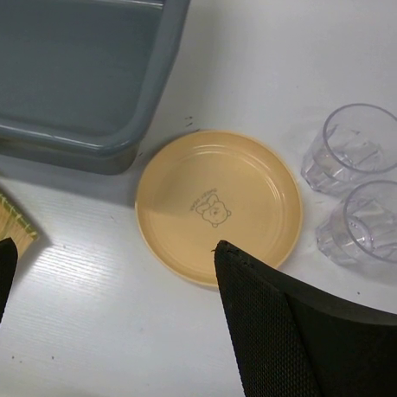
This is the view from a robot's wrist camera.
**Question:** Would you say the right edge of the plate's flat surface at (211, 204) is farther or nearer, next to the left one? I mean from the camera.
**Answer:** Farther.

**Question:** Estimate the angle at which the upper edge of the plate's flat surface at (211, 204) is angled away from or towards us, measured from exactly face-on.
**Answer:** Away by 16°.

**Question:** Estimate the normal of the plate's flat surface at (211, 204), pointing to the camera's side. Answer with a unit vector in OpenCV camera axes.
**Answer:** [0.11, -0.29, -0.95]

